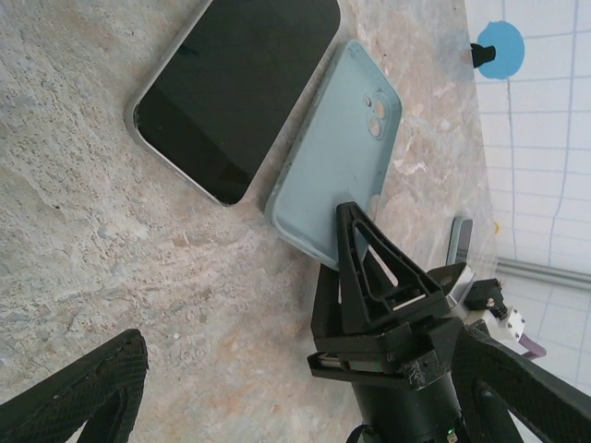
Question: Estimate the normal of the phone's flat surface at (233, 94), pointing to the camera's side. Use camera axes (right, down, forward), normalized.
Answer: x=0.76, y=0.17, z=-0.63

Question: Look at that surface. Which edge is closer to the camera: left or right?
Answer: The left edge

